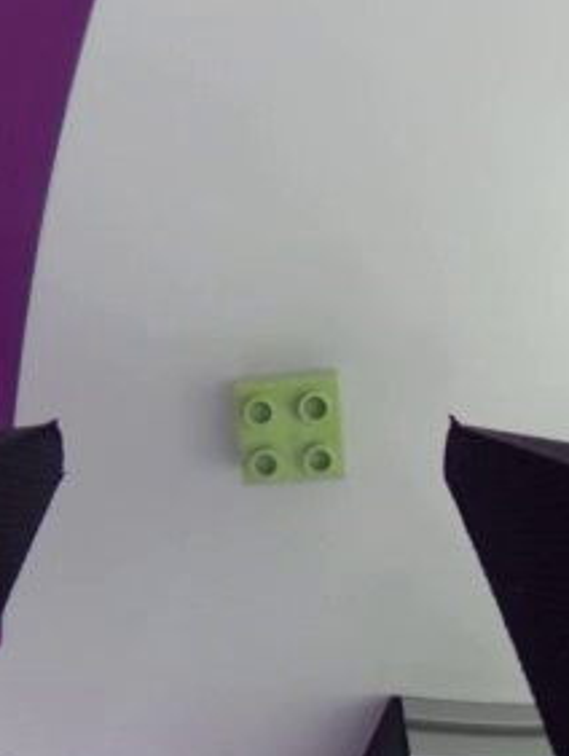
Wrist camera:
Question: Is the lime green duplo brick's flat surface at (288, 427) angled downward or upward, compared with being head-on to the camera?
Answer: Downward.

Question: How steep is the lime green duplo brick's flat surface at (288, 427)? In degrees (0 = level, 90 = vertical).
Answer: 1 deg.

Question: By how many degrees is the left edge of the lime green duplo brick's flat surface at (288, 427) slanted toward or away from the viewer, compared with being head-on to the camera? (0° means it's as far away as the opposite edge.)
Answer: 3 deg away from the viewer.

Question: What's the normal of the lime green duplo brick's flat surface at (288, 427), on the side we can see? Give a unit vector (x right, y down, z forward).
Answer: (-0.06, 0.14, -0.99)

